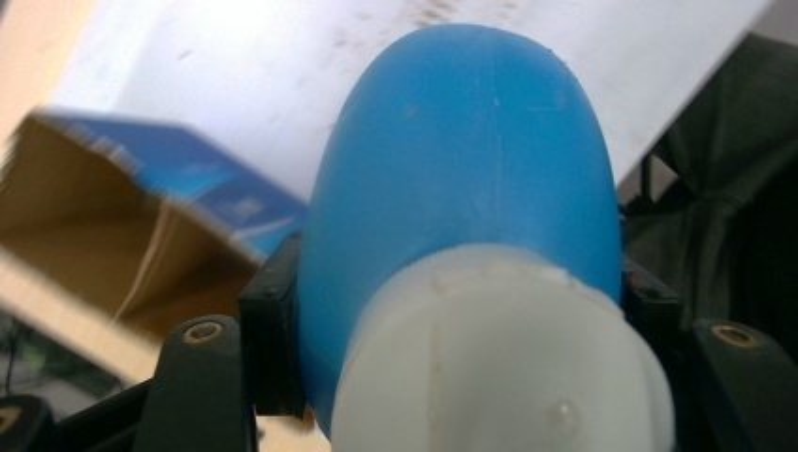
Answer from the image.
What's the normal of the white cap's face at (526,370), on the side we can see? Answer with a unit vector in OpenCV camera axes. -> x=-0.02, y=-0.22, z=-0.98
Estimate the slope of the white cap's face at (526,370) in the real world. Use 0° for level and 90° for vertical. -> 27°
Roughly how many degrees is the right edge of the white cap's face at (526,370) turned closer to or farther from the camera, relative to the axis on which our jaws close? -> closer to the camera by 1°
